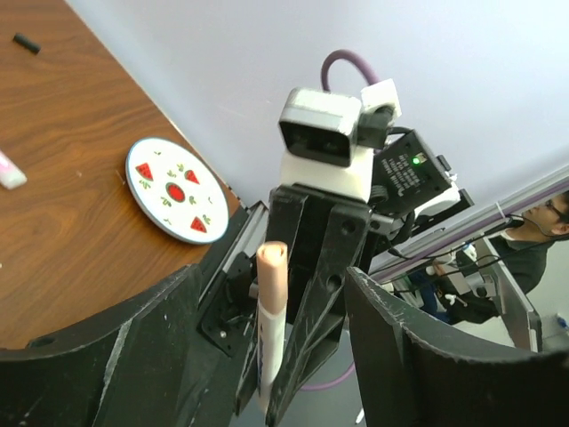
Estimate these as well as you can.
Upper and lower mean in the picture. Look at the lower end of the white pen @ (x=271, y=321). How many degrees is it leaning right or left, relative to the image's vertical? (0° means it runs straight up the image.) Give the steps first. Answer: Ends: lower (x=265, y=412); upper (x=277, y=242)
Result: Left by 4°
